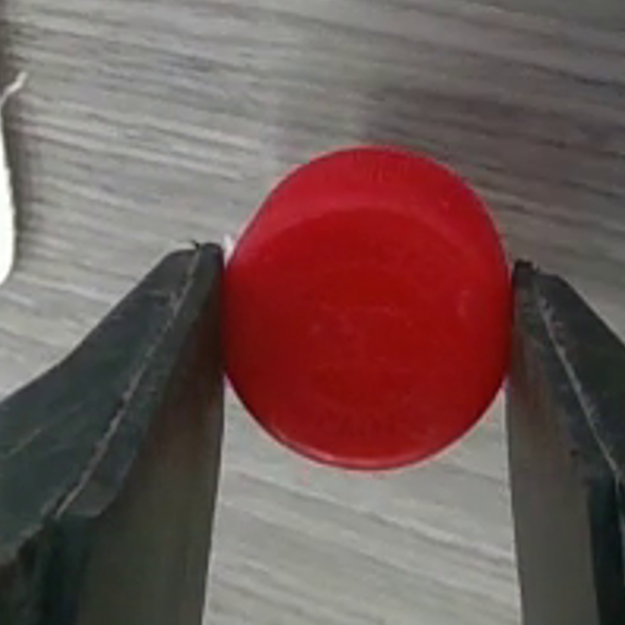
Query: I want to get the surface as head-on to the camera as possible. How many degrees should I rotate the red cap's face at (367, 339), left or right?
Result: Turn it 3 degrees right
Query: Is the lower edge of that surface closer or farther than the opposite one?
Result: Farther
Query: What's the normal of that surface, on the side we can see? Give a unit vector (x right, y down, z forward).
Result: x=-0.10, y=0.31, z=-0.95
